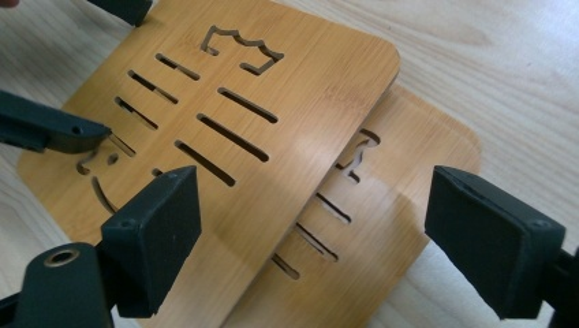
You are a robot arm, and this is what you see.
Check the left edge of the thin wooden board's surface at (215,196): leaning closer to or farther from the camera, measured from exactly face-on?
farther
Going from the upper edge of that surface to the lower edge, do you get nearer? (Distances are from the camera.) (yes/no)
yes
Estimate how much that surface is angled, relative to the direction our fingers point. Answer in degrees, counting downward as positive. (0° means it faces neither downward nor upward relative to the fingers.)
-38
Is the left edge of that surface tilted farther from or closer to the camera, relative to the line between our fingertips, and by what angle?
13 deg farther
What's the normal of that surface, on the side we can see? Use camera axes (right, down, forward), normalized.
[-0.22, -0.33, -0.92]
